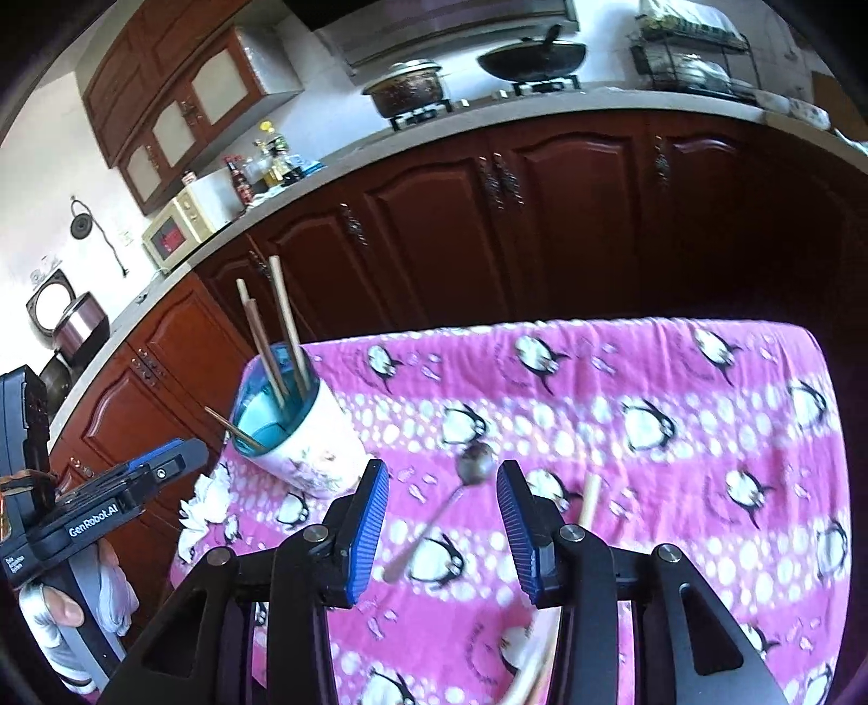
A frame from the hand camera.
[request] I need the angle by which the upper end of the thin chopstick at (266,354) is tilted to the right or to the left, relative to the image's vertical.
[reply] left by 20 degrees
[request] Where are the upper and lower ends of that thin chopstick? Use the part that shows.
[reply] (247,300) and (287,407)
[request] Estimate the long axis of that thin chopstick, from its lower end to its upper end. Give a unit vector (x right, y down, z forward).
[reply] x=-0.23, y=-0.93, z=-0.28
